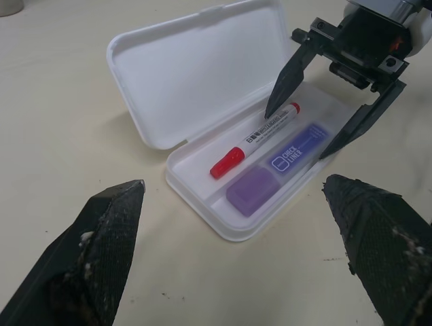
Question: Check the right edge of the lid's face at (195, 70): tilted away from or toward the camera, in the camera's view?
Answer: away

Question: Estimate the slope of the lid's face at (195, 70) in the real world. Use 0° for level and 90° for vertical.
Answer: 53 degrees

